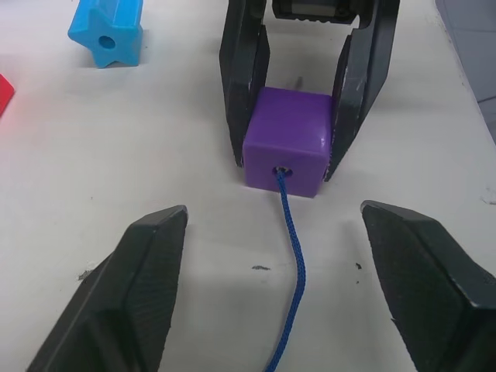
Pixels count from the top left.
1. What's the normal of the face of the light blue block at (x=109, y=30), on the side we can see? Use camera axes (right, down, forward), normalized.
x=0.02, y=0.86, z=-0.51
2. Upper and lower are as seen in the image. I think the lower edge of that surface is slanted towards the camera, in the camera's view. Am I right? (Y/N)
N
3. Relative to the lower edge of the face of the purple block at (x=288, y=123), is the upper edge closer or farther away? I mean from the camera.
farther away
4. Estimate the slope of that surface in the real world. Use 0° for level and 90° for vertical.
2°
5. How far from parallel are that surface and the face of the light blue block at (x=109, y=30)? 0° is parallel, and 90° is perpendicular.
88°
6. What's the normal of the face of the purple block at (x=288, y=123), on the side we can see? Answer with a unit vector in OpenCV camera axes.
x=-0.03, y=-0.47, z=-0.88
